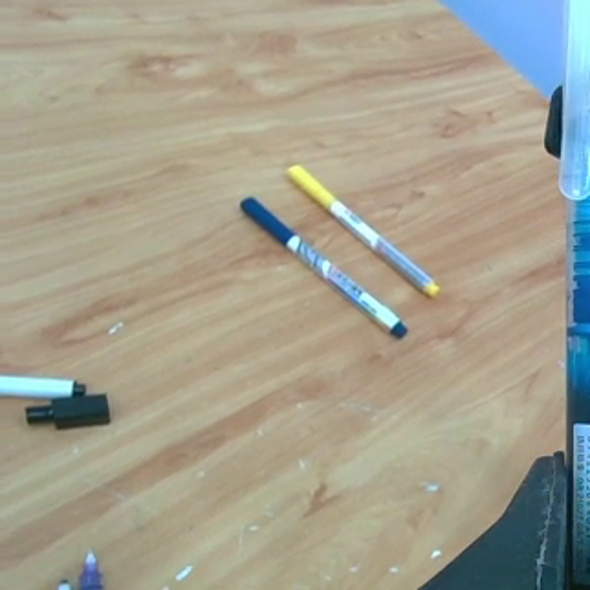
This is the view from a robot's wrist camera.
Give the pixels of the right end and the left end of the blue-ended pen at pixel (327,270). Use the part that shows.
(406,334) and (241,201)
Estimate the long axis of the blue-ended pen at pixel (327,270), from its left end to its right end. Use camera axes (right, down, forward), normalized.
[0.70, 0.60, -0.38]
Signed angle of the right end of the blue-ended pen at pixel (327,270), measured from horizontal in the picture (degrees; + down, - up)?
39
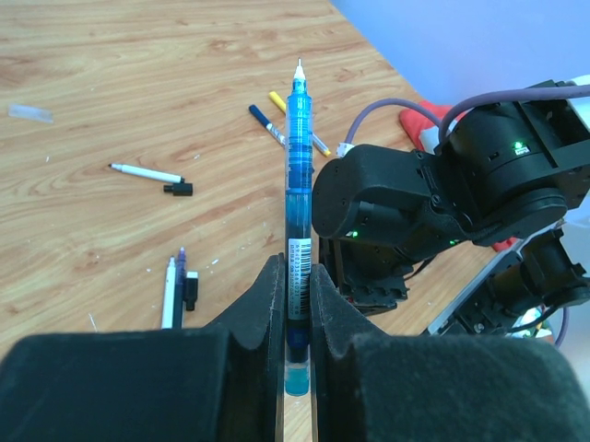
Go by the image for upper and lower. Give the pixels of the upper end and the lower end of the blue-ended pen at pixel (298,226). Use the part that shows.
(300,59) and (296,395)
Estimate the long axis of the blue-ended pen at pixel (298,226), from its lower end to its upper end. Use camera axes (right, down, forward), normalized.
[0.01, -1.00, 0.00]
